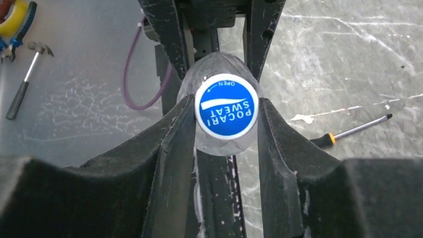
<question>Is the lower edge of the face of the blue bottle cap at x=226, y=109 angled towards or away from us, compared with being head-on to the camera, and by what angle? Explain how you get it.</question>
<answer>Normal (right, down, forward): x=-0.02, y=0.15, z=-0.99
Result: 7 deg away</answer>
